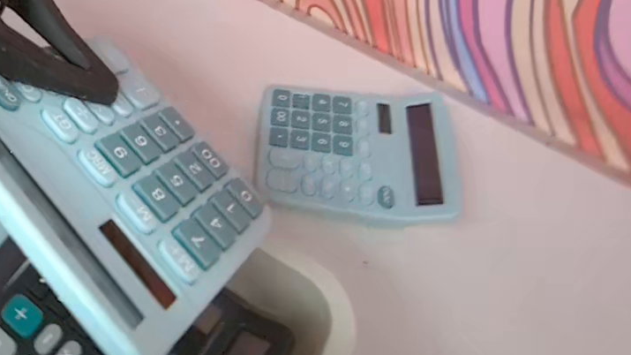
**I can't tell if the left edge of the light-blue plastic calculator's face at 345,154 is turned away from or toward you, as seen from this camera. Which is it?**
Toward me.

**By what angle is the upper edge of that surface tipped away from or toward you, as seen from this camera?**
38 degrees away from me.

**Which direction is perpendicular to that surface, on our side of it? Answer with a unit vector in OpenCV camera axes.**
x=0.15, y=-0.58, z=-0.80

